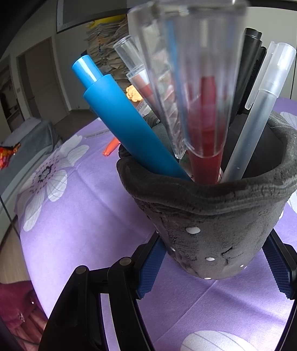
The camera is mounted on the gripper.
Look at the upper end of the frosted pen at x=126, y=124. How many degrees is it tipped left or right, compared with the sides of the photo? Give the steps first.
Ends: upper x=78, y=58; lower x=180, y=189
Result: left by 38 deg
